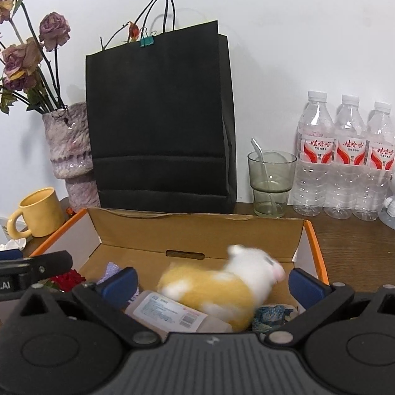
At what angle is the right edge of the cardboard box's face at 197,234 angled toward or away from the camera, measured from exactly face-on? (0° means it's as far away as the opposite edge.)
18° toward

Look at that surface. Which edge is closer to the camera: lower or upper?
upper

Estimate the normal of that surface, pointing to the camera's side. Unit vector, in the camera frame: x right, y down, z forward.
x=-0.25, y=0.43, z=-0.87

